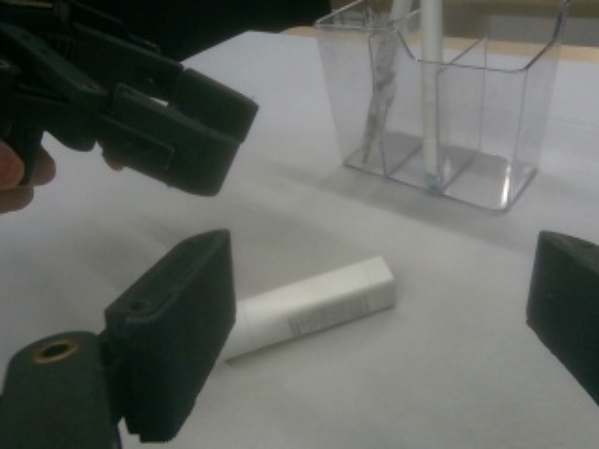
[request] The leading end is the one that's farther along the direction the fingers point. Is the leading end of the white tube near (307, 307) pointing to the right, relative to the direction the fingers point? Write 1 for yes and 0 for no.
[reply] 1
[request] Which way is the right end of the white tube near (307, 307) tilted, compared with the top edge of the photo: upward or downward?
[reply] Upward.
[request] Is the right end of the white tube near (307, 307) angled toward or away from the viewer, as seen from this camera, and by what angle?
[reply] Away from the viewer by 3 deg.
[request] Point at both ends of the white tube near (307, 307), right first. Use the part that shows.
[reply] (393, 279) and (215, 336)
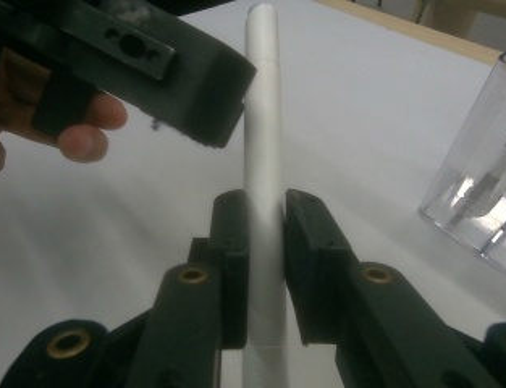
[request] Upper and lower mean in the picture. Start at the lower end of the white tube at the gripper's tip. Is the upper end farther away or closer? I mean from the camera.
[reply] Farther away.
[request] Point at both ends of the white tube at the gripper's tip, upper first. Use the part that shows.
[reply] (262, 5) and (267, 387)
